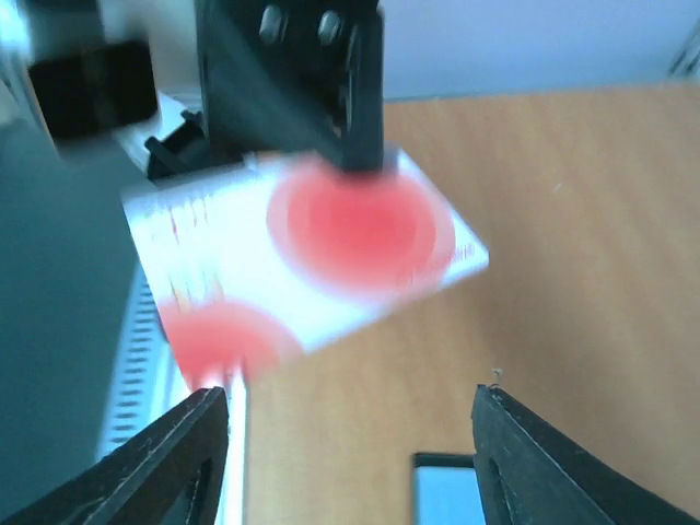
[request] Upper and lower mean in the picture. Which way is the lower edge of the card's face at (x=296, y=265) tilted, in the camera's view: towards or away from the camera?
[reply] towards the camera
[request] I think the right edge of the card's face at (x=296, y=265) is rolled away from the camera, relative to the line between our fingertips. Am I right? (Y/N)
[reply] Y
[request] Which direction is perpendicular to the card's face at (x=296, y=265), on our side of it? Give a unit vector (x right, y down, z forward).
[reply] [0.17, -0.53, -0.83]
